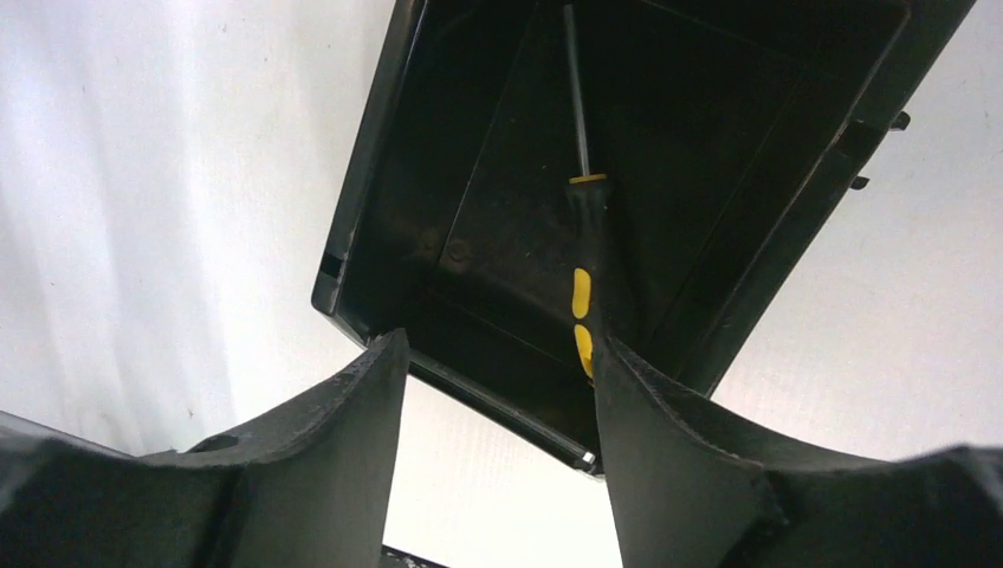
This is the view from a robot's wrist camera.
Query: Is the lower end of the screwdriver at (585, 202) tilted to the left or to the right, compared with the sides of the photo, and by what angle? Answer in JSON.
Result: {"direction": "right", "degrees": 3}
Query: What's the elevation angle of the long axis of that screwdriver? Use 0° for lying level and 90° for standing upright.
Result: 14°
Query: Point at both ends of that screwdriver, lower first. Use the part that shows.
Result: (593, 383) and (574, 3)
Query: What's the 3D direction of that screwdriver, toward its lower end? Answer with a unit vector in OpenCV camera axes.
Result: (0.05, 1.00, 0.02)
